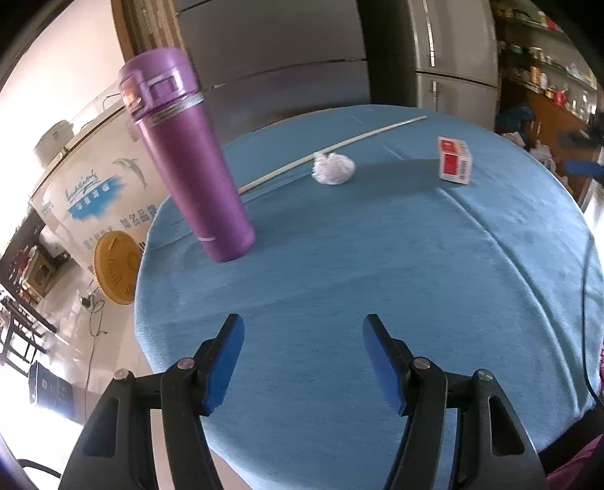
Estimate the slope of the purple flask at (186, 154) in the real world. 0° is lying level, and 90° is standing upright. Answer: 87°
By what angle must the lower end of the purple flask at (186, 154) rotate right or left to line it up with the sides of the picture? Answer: turn it 23° left
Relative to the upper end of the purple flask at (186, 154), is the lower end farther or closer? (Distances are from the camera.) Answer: farther
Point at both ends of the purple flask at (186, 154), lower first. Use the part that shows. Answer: (236, 258) and (149, 49)
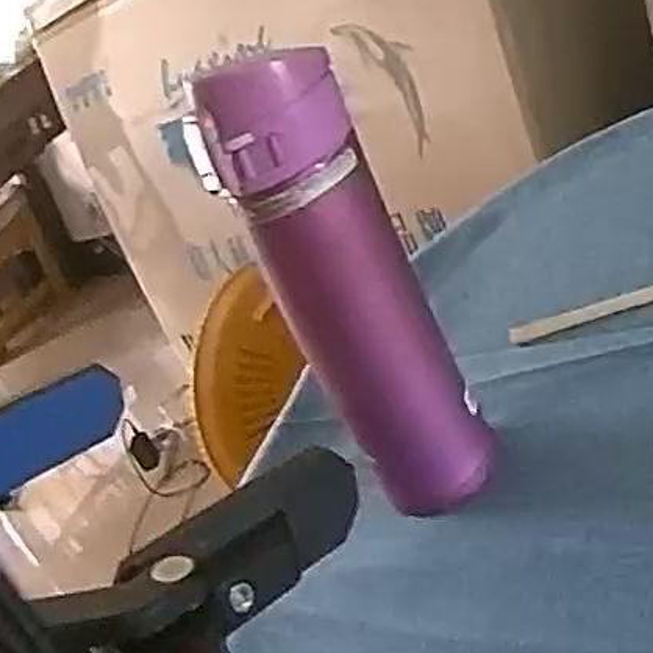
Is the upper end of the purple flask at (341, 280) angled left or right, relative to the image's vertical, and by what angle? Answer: 24° left
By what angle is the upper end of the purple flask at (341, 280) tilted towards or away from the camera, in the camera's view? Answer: 22° towards
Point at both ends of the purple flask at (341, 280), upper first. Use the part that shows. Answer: (251, 43) and (456, 508)
